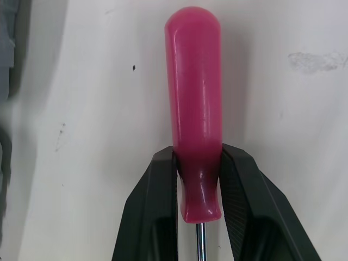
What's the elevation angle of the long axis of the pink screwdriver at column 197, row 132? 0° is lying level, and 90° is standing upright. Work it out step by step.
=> Ends: lower column 204, row 260; upper column 189, row 7
Axis, upper to lower (right, down, forward): x=0.08, y=0.97, z=0.23
Up: x=-0.18, y=0.22, z=-0.96
Result: 1 degree.
